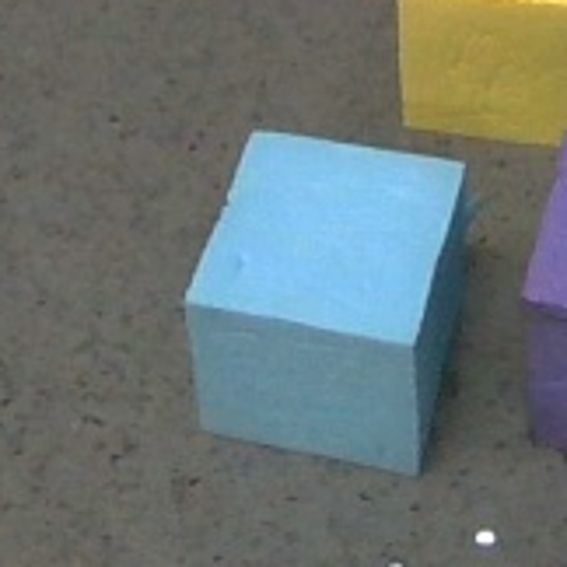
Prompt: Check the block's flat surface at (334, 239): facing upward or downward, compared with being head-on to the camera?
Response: upward

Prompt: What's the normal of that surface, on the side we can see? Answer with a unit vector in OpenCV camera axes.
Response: (-0.10, -0.57, -0.82)

